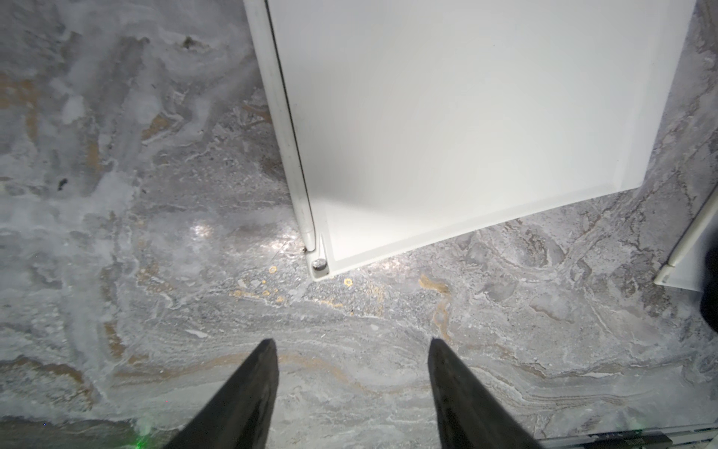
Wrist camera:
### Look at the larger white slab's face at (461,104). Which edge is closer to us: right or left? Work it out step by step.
Normal (right, down, forward): x=0.25, y=0.37, z=-0.90
Result: left

